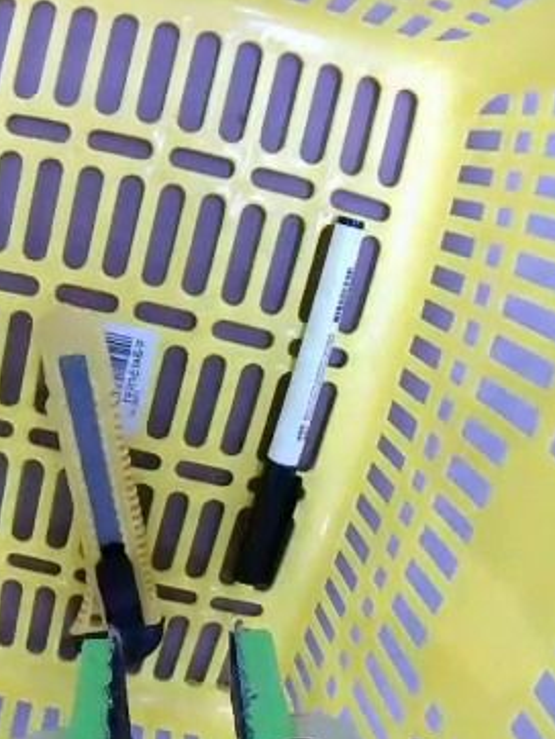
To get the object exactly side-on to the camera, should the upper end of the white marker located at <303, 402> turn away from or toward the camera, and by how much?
turn it 14 degrees away from the camera
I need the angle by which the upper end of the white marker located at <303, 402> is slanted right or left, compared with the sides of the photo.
15 degrees right
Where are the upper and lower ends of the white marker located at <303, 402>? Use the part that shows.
<350, 218> and <249, 584>
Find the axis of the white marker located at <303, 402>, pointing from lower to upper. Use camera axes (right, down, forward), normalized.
[0.25, -0.95, -0.19]
